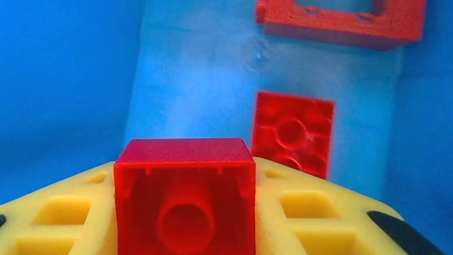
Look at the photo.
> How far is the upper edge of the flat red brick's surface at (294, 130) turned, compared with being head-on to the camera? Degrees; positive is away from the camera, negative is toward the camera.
-8
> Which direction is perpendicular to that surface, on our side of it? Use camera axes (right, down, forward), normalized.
(-0.12, 0.13, -0.98)
